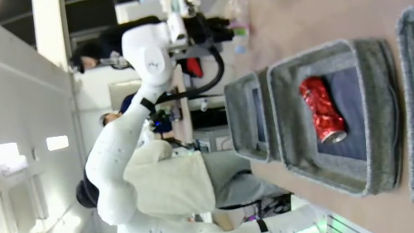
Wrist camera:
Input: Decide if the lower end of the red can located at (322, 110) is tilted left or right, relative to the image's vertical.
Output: right
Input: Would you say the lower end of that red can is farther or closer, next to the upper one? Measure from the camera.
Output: closer
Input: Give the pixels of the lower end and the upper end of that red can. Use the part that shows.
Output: (337, 142) and (306, 78)
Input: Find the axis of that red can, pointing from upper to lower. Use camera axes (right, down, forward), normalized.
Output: x=0.28, y=0.84, z=-0.47
